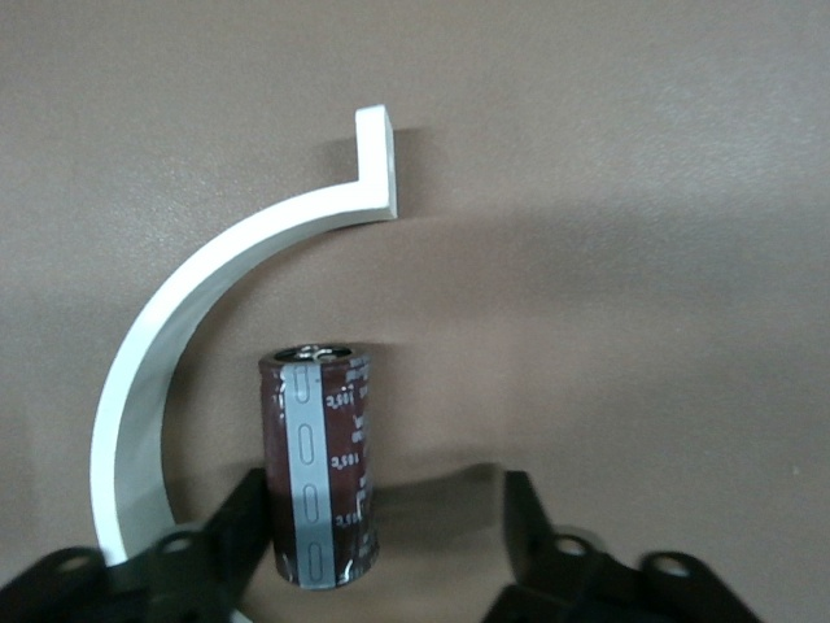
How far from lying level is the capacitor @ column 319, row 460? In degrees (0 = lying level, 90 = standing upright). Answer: 1°
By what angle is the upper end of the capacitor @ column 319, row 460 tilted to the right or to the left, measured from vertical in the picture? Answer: 2° left
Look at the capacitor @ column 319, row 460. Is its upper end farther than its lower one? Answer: nope
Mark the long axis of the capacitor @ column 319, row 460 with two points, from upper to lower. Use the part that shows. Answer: column 315, row 344 and column 323, row 589
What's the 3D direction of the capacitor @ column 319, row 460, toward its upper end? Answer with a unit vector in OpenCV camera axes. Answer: [0.00, -0.99, -0.11]
